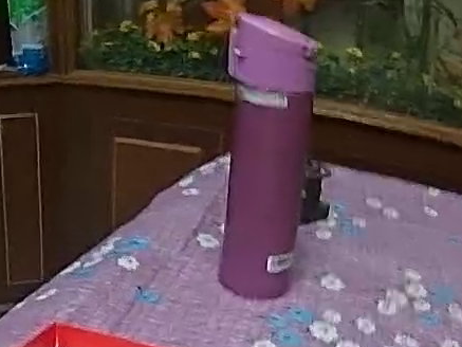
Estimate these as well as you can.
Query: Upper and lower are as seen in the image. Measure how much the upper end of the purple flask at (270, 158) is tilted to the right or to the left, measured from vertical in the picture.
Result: 5 deg right
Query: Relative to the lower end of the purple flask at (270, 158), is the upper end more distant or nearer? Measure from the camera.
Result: nearer
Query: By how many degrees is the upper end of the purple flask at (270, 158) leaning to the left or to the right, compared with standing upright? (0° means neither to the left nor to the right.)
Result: 1 deg left
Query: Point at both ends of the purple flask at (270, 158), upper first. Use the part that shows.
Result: (277, 16) and (253, 299)
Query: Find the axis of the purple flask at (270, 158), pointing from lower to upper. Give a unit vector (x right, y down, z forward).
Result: x=0.09, y=-0.96, z=-0.28
